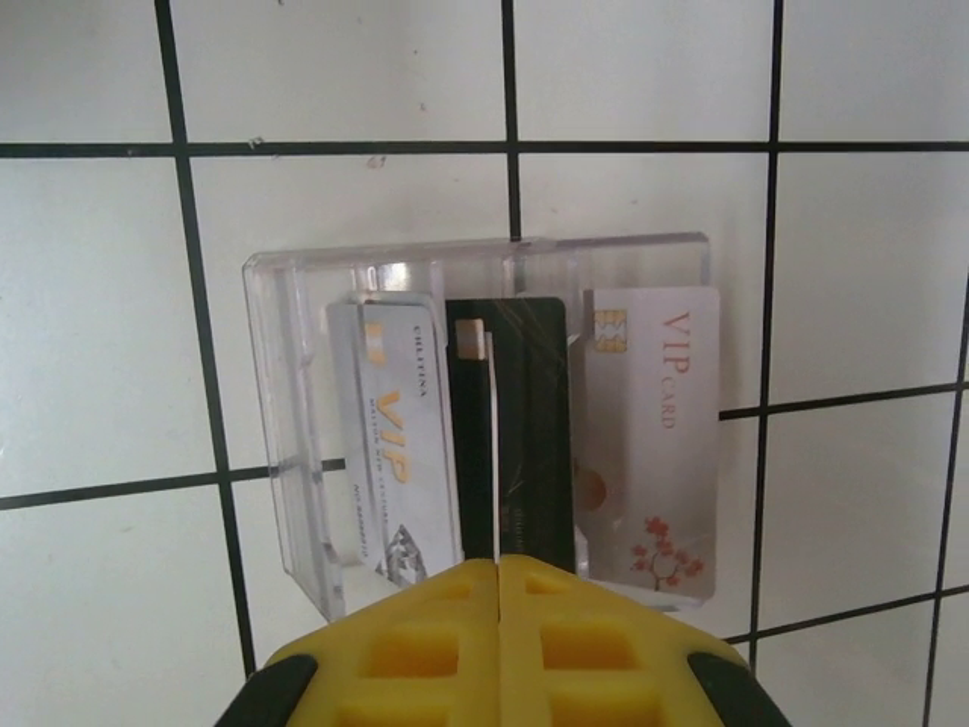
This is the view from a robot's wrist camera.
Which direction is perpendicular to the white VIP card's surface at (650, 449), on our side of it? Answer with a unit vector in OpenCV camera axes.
[-0.34, 0.20, -0.92]
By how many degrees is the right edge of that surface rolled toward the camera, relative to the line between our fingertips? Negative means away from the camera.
19
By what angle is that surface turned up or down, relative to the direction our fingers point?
Up by 14 deg.
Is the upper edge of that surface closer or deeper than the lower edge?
Closer.
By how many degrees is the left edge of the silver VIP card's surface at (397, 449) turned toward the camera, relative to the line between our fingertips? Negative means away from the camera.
-48
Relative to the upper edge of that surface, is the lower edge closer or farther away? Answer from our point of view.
Farther away.
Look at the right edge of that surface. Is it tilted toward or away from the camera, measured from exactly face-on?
Toward.
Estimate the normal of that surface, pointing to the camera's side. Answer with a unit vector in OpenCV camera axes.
[-0.75, 0.17, -0.64]
